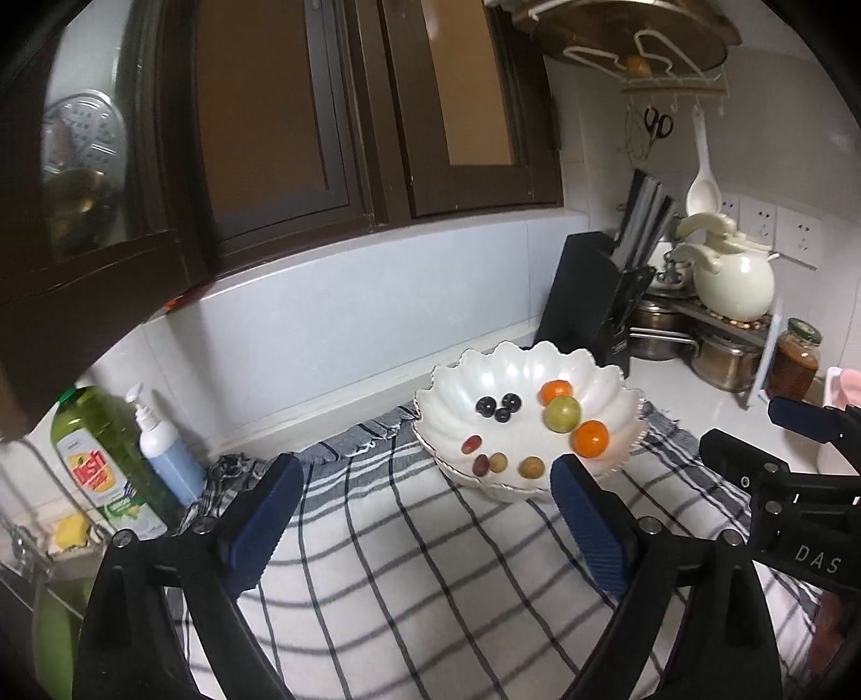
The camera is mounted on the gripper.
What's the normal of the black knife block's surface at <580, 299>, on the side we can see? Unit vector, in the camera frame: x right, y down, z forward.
x=-0.88, y=0.30, z=-0.37

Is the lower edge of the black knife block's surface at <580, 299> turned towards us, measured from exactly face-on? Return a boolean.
false

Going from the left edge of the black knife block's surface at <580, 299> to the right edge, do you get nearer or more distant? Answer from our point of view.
nearer

